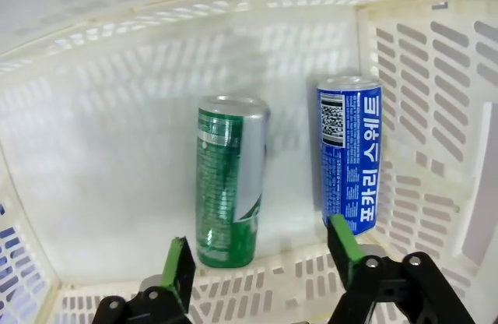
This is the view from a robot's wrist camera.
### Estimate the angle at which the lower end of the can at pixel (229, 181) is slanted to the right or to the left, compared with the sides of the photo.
To the left by 4°.

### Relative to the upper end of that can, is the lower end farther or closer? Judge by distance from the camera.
Farther.

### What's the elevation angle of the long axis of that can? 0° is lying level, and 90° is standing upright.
2°.

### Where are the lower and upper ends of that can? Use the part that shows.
(223, 267) and (235, 96)

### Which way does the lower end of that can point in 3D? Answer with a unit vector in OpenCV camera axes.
[-0.09, 0.92, 0.39]

